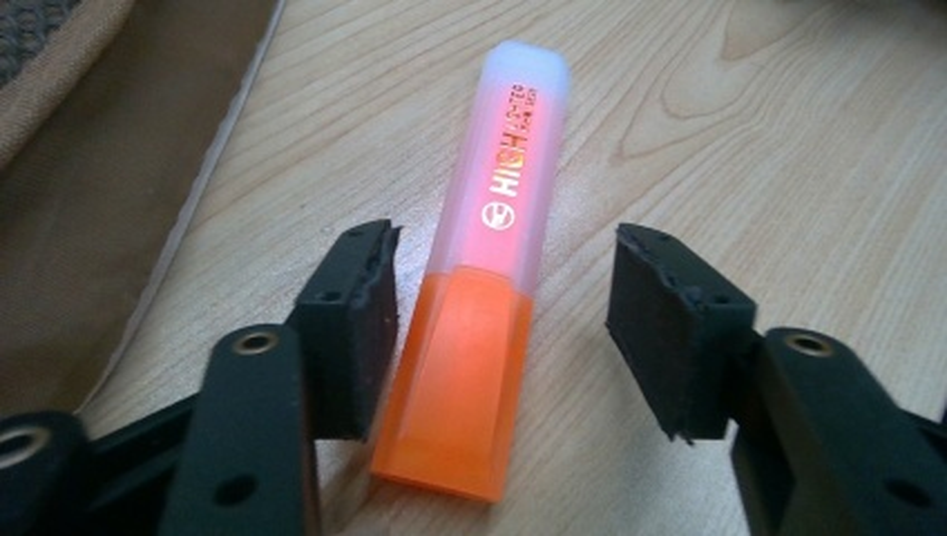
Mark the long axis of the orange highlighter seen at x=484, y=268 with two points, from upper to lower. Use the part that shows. x=531, y=45 and x=437, y=490
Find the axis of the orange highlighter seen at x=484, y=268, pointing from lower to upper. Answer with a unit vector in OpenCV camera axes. [0.19, -0.85, 0.49]
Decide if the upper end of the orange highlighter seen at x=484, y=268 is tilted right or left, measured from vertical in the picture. Right.
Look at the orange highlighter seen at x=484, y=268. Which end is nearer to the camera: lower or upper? Lower.
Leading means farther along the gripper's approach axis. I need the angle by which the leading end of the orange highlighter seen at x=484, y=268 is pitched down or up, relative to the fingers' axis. 43 deg up.
